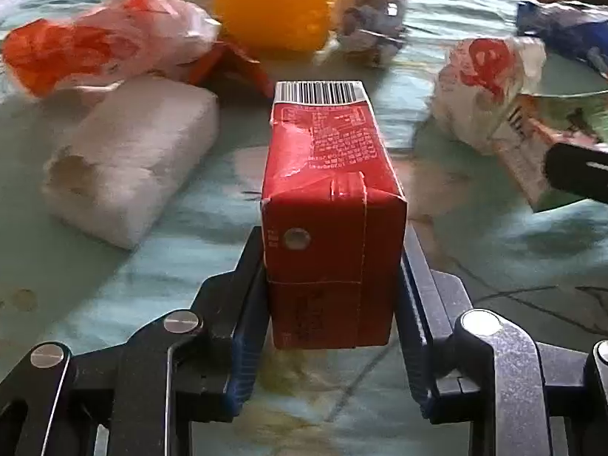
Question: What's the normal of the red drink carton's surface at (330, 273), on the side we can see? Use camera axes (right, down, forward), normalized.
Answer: (0.00, 0.58, -0.81)

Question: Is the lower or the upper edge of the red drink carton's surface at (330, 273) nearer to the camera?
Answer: Upper.

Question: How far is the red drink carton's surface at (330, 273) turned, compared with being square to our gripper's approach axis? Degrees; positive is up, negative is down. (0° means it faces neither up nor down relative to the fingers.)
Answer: -7

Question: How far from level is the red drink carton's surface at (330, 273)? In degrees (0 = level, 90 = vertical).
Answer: 72 deg.

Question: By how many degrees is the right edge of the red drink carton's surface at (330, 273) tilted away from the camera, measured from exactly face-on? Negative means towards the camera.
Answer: 4

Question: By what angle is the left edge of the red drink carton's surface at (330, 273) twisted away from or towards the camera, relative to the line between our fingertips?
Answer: 2 deg towards.

